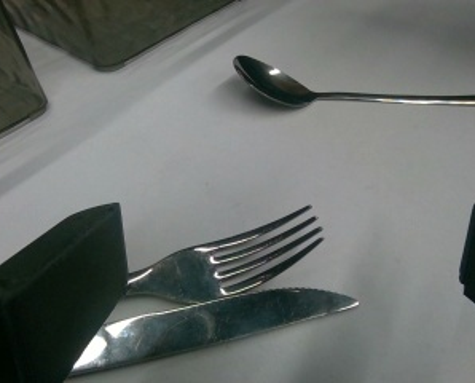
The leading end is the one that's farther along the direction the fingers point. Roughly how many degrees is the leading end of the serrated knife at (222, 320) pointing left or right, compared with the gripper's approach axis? Right by 74°.
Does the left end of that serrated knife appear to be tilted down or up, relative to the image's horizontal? Down.
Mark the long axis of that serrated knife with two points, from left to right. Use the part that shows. (71, 354) and (354, 290)
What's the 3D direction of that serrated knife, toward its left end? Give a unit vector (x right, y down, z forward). x=-0.97, y=0.14, z=-0.18
